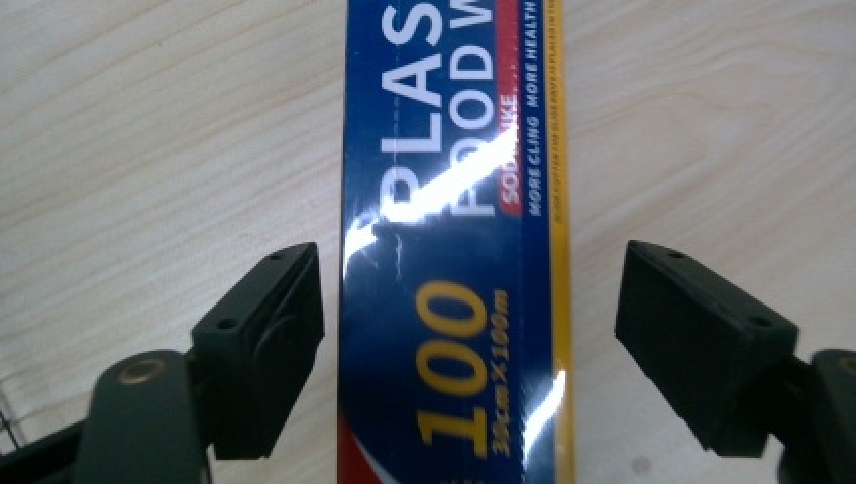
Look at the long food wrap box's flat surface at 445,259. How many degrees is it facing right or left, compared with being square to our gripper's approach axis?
2 deg left
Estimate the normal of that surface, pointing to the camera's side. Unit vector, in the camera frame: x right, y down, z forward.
(-0.03, -0.11, -0.99)
